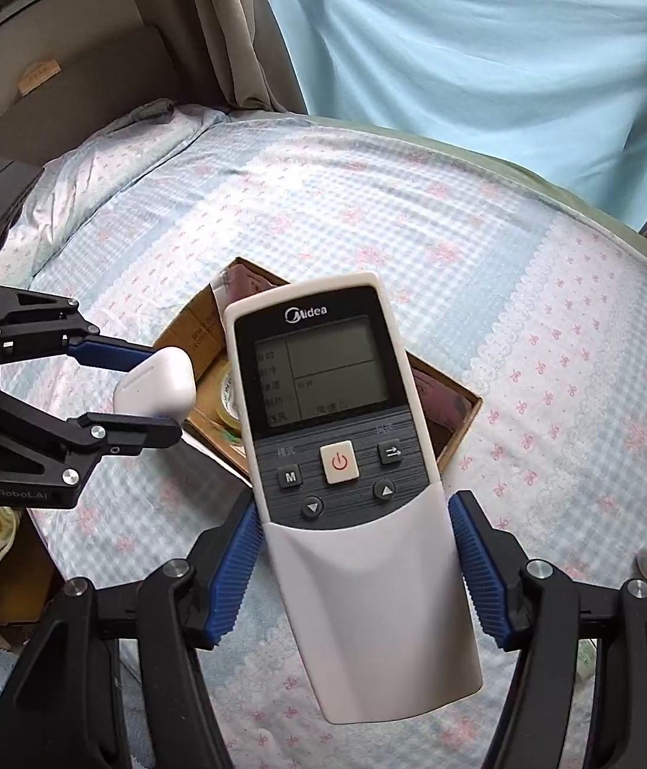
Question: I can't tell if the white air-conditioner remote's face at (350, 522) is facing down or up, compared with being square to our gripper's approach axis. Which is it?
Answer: up

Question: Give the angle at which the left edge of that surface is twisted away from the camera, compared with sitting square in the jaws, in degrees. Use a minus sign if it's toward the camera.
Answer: 0

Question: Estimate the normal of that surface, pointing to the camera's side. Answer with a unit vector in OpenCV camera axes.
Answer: x=-0.08, y=-0.27, z=-0.96

